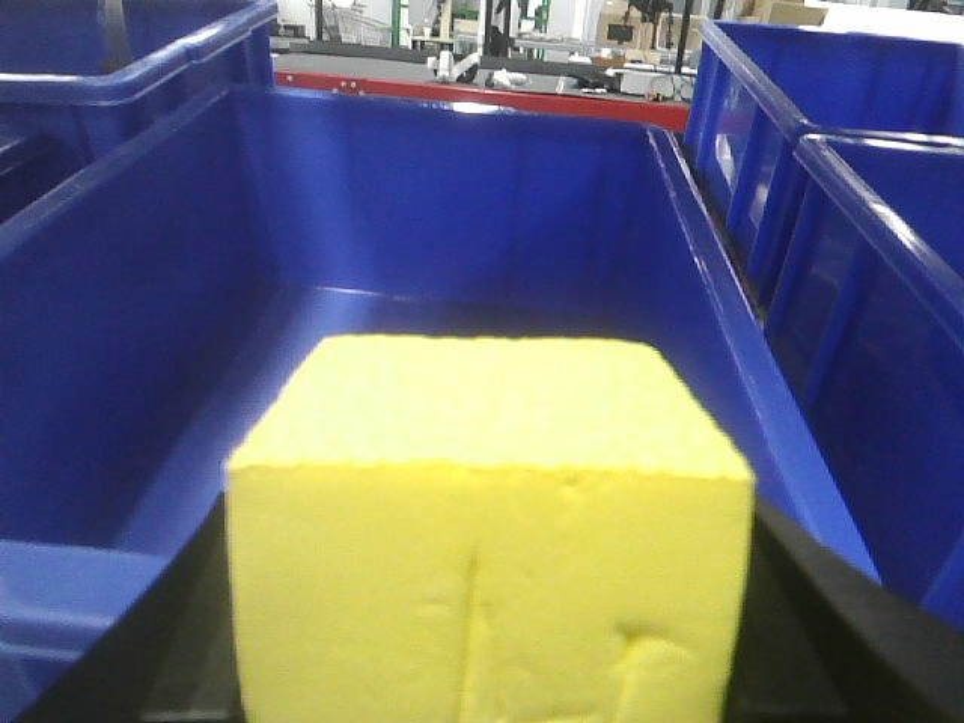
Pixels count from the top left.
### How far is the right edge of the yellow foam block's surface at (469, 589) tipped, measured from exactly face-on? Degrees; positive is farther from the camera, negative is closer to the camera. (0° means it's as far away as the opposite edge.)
1

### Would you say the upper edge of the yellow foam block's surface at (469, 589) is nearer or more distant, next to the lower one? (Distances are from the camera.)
nearer

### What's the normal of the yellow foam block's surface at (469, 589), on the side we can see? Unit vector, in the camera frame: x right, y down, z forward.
(0.03, 0.35, -0.94)

